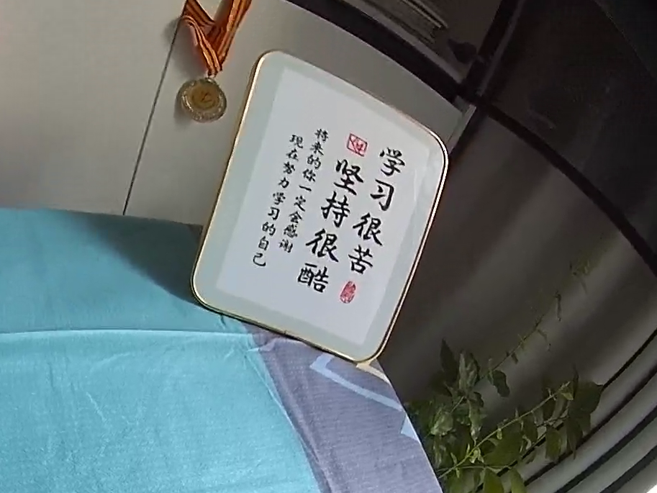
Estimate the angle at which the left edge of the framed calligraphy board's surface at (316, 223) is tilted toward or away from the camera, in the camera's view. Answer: Toward by 23 degrees
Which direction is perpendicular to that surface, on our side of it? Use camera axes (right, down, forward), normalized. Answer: x=0.41, y=0.10, z=-0.91
